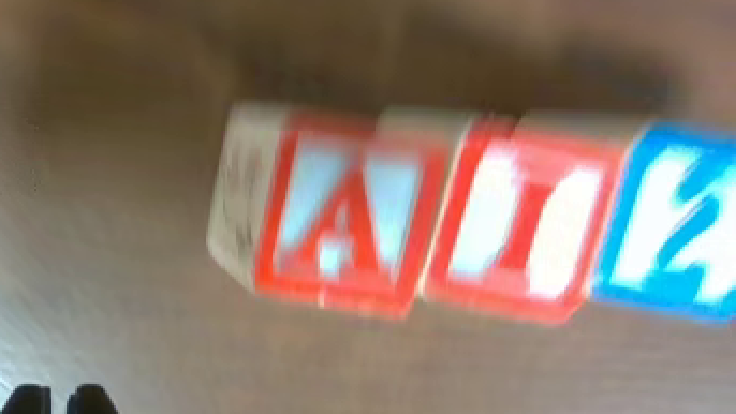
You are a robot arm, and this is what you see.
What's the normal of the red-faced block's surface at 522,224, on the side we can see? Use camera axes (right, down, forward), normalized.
x=0.44, y=0.19, z=-0.88
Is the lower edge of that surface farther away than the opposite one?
Yes.
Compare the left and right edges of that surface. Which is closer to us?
Left.
